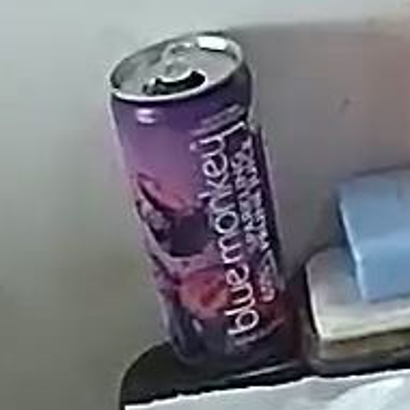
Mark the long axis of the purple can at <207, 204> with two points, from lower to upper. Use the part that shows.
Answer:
<246, 370> and <171, 39>
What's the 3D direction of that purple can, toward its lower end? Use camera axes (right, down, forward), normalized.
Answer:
x=0.20, y=0.84, z=0.50
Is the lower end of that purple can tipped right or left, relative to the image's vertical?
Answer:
right
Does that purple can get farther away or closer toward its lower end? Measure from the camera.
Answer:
farther away
